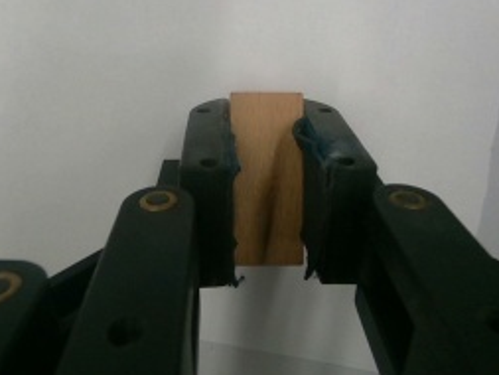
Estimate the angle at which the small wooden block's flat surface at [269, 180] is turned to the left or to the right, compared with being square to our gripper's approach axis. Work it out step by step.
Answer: Normal (right, down, forward): (0.01, 0.11, -0.99)
Fingers: (-0.02, -0.35, 0.94)
Result: 1 deg left
